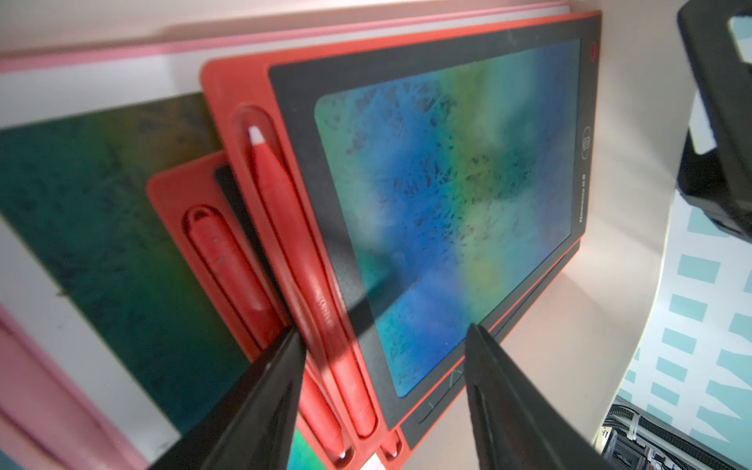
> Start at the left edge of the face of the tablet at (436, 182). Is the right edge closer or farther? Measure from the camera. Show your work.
Normal (right, down, forward): [0.54, 0.25, -0.80]
Result: farther
